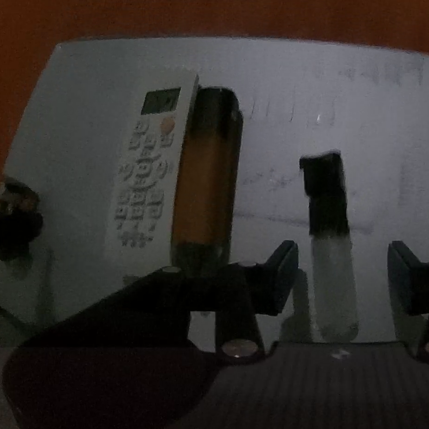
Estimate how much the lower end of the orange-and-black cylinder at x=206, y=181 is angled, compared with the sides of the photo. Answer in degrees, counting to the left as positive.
7
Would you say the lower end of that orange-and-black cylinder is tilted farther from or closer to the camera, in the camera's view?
closer
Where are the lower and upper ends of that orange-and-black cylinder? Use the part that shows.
x=197, y=276 and x=222, y=87
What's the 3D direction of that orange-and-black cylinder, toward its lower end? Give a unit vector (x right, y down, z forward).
[-0.11, 0.98, -0.16]
